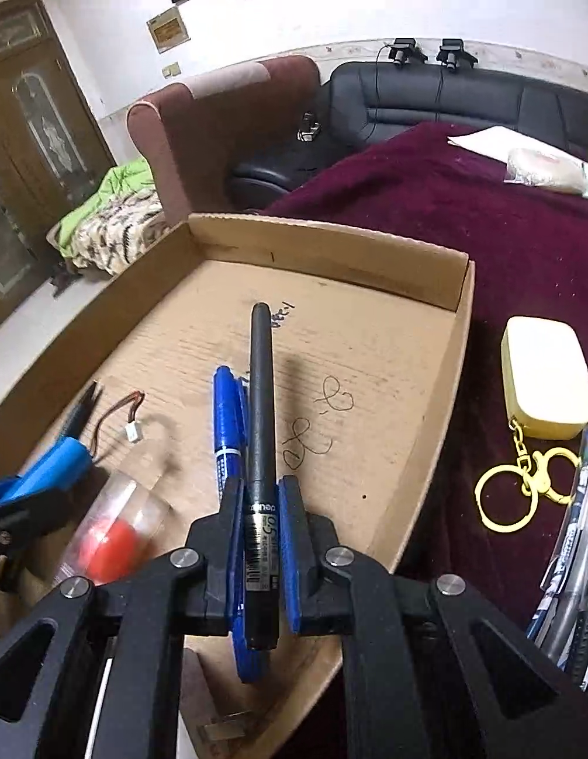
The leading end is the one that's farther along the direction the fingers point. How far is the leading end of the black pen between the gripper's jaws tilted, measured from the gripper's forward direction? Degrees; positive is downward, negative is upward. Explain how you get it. Ends: upper (262,303); lower (260,649)
Axis, lower to upper (right, down, forward): x=-0.05, y=-0.81, z=0.59
Fingers: x=-0.09, y=-0.22, z=0.97
Result: -41
